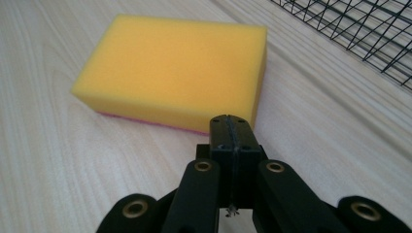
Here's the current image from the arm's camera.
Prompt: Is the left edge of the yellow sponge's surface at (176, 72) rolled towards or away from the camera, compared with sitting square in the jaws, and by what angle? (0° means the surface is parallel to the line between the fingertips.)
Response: 6 degrees away

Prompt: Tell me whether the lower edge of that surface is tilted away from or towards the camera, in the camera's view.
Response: towards

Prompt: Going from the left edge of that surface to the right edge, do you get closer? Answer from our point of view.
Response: yep

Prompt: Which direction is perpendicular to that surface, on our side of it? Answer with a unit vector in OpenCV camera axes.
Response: (-0.10, -0.42, -0.90)

